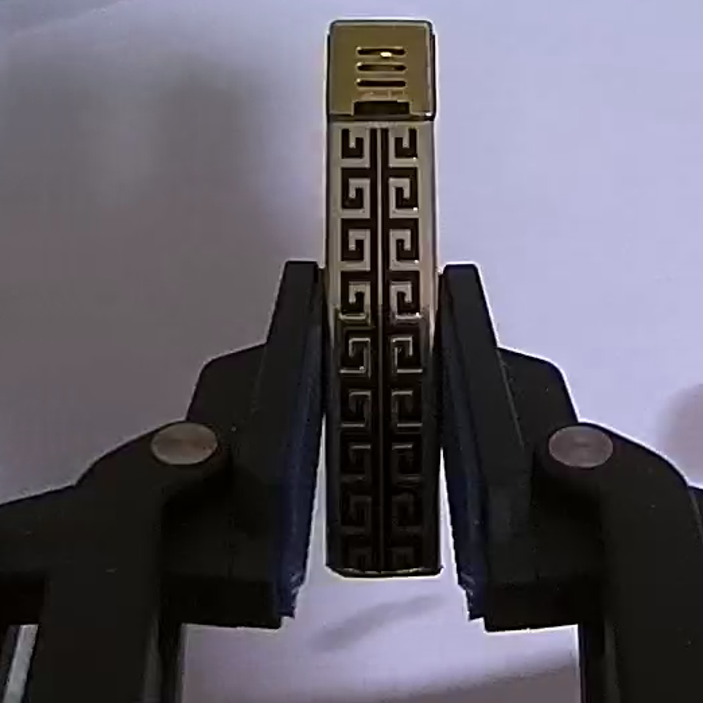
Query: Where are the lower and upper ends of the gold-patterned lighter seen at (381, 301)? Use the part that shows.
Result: (381, 579) and (381, 20)
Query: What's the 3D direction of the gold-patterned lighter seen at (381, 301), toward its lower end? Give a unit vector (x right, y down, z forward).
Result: [-0.01, 1.00, -0.03]
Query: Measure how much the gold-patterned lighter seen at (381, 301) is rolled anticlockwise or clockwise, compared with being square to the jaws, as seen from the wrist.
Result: 0 deg
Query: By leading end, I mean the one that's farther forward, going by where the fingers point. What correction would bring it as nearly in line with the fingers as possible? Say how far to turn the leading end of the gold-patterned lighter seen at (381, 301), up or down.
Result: turn it down by 54 deg
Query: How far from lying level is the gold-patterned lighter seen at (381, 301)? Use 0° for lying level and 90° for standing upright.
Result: 10 deg
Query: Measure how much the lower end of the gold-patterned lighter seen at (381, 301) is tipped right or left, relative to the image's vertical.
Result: 0 deg
